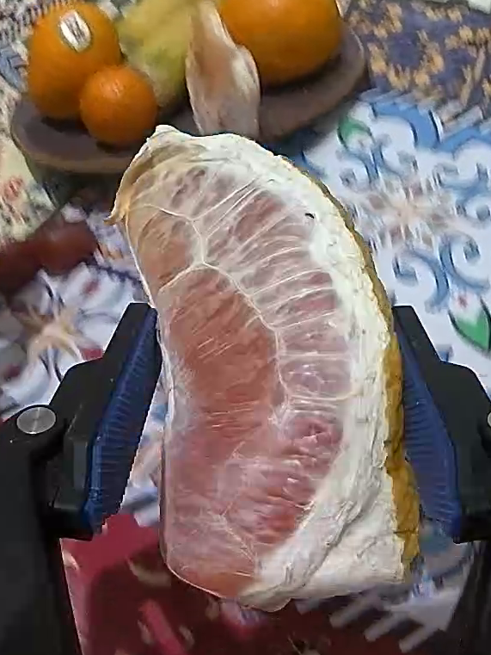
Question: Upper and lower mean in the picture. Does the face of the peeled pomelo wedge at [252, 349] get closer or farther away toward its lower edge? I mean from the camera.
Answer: Closer

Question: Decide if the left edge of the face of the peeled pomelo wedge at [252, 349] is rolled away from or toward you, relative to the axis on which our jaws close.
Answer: Away

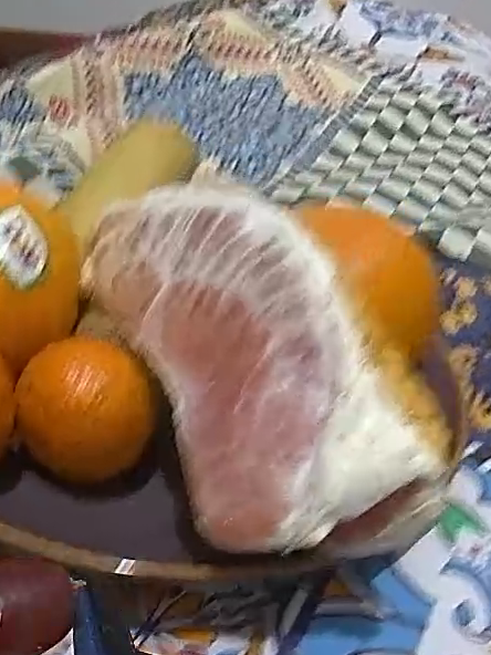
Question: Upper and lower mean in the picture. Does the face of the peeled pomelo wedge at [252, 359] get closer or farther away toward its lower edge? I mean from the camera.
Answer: Closer

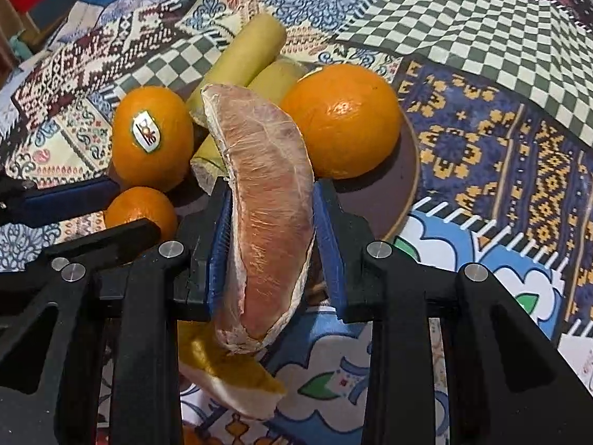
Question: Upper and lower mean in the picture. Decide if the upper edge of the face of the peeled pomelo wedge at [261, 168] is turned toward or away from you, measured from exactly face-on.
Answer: Away

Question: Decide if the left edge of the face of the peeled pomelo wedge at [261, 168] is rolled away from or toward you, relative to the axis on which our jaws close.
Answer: Toward

